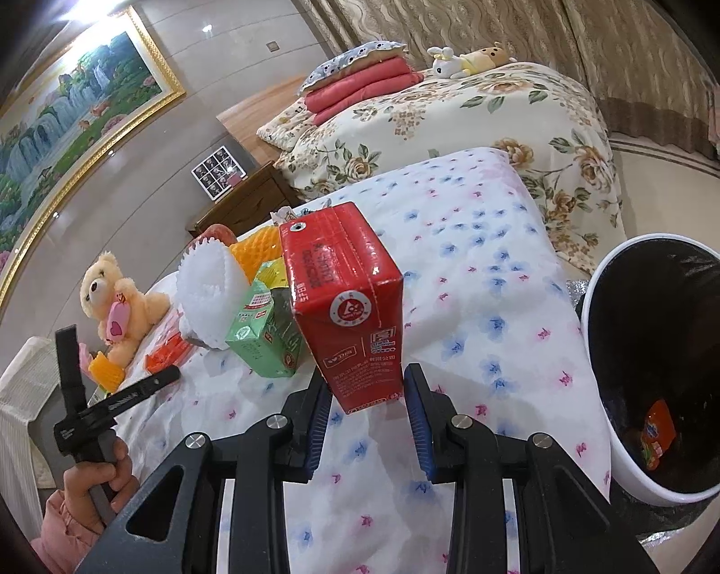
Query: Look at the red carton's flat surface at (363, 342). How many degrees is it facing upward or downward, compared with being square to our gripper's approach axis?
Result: 30° down.
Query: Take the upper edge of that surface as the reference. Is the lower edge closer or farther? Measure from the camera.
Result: Farther.
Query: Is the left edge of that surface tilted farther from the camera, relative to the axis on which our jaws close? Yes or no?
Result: No.
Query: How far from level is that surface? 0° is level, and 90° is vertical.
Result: 85°.
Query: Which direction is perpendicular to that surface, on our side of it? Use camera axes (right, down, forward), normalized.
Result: x=0.26, y=0.65, z=-0.72
